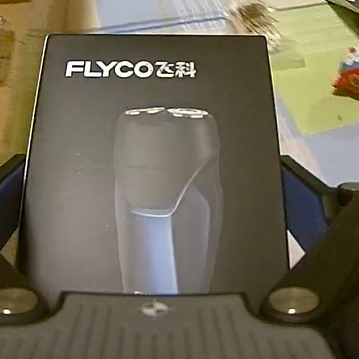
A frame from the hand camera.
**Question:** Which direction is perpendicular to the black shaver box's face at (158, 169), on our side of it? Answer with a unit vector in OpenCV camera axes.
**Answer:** [0.06, -0.33, -0.94]

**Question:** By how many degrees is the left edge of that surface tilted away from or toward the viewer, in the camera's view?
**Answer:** Toward the viewer by 1 degree

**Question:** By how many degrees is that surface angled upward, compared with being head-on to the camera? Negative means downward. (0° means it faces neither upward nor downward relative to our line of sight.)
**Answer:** 21

